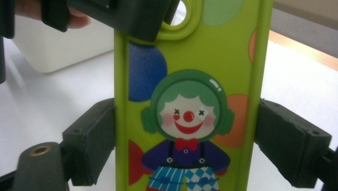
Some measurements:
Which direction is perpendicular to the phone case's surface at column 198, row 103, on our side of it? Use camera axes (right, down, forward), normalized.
(-0.02, 0.08, -1.00)
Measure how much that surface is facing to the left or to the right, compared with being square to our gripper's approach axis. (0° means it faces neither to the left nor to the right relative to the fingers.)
1 deg to the left
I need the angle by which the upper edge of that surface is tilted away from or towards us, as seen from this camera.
7 deg towards us
